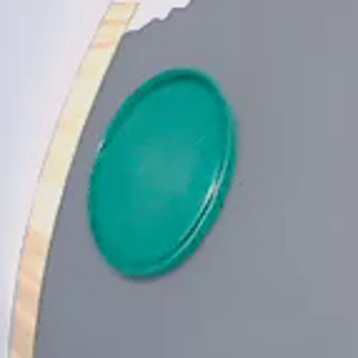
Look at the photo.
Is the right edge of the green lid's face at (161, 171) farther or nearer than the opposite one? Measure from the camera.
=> Nearer.
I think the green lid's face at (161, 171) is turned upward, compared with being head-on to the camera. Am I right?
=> Yes.
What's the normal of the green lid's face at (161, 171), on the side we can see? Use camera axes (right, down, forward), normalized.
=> (-0.53, -0.35, -0.77)
